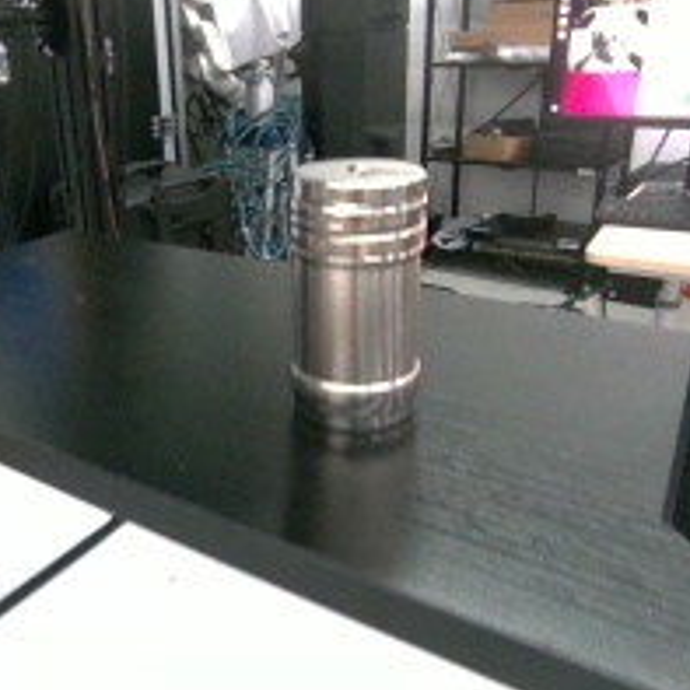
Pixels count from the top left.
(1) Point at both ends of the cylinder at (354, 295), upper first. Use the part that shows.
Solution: (357, 159) and (350, 429)
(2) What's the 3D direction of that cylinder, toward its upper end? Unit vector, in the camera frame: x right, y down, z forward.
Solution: [0.02, -0.92, -0.40]
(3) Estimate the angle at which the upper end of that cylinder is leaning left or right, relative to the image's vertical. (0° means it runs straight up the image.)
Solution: 1 degree right.
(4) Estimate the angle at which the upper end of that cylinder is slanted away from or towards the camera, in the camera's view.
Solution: 20 degrees towards the camera.
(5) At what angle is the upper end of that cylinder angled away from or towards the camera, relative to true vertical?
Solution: 0 degrees.
